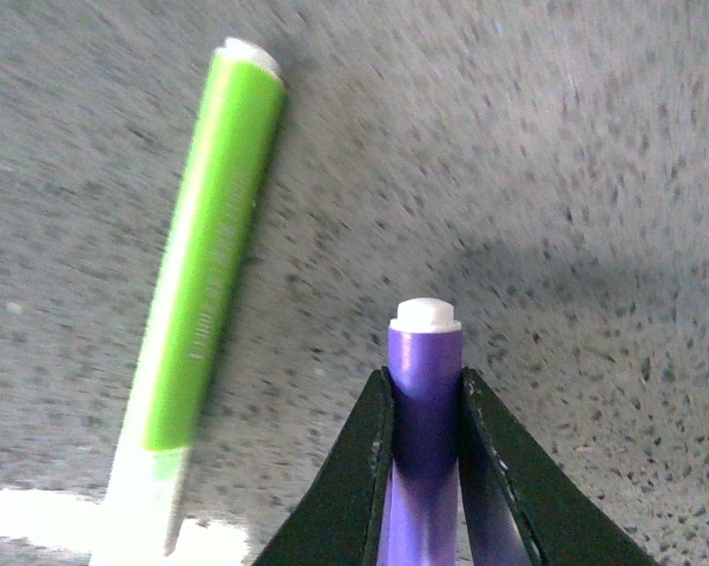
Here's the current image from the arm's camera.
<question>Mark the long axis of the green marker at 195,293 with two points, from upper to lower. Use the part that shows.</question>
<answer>258,47 and 128,563</answer>
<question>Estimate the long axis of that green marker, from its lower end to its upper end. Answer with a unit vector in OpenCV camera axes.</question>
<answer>(0.24, -0.97, 0.00)</answer>
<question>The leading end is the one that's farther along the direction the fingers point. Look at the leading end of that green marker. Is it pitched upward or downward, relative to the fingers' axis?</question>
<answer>up</answer>
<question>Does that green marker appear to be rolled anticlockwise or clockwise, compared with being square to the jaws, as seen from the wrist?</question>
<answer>clockwise</answer>
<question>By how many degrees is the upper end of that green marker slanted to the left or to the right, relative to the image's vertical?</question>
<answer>14° right</answer>
